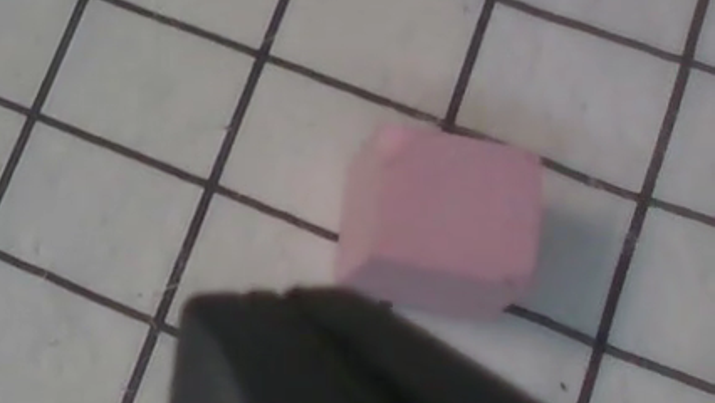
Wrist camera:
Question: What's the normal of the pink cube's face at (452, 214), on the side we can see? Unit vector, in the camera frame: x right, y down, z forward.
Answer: x=0.26, y=-0.27, z=-0.93

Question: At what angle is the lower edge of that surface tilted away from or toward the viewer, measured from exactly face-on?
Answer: 16 degrees toward the viewer

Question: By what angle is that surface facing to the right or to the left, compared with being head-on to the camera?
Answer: 18 degrees to the right

